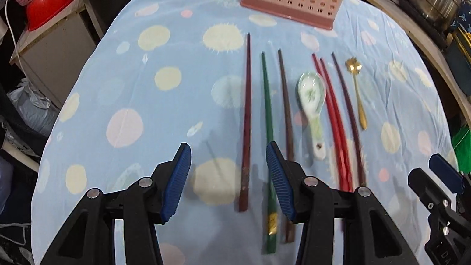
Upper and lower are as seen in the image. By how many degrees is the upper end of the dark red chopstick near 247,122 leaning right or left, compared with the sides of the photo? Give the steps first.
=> Ends: upper 248,33; lower 242,211
Result: 2° right
